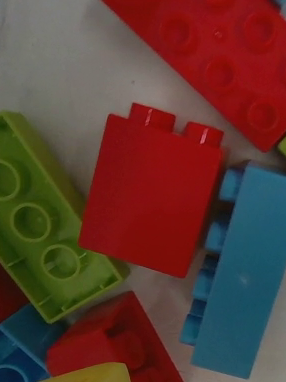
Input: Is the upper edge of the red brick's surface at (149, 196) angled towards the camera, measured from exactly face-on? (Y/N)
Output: Y
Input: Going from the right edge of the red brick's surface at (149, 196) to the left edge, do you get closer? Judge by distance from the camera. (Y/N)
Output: N
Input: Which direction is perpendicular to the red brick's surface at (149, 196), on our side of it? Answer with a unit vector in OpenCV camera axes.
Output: x=-0.25, y=0.12, z=-0.96
